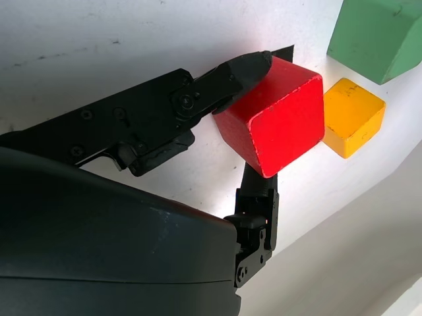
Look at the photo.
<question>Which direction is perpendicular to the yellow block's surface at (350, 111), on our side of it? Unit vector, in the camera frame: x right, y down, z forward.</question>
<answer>(-0.43, -0.31, -0.85)</answer>
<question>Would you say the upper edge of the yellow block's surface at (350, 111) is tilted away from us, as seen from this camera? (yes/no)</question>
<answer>yes</answer>
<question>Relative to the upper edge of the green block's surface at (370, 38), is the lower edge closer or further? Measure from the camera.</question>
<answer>further</answer>
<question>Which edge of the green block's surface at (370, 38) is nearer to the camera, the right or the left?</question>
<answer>right</answer>
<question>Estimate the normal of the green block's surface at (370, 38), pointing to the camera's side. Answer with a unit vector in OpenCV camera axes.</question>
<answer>(-0.80, 0.49, -0.33)</answer>
